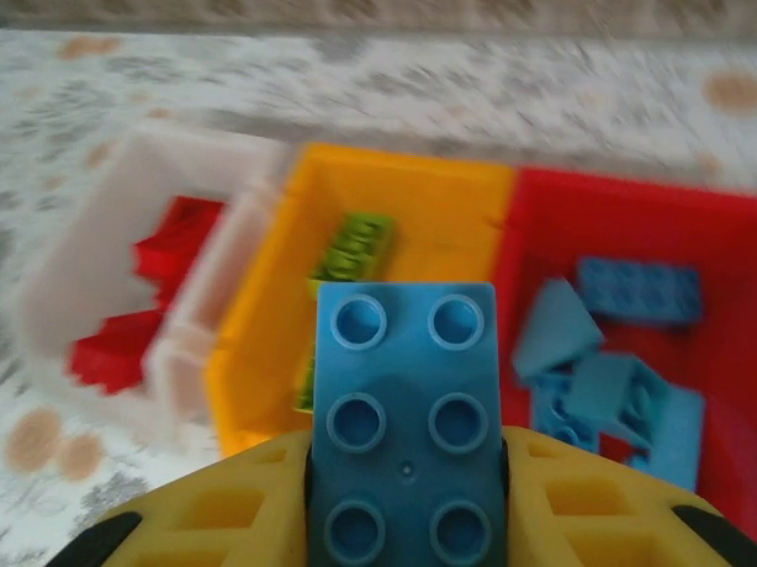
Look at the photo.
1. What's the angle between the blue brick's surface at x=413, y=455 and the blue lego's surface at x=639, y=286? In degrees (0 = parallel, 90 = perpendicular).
13 deg
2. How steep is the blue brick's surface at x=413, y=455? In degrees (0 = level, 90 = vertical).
16 deg
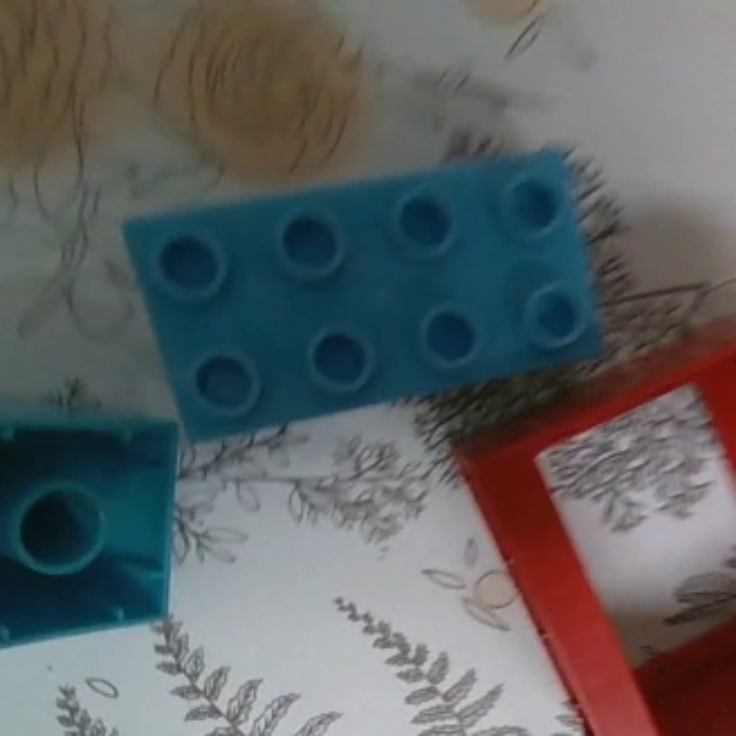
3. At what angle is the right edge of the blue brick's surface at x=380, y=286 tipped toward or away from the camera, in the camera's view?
away by 3 deg
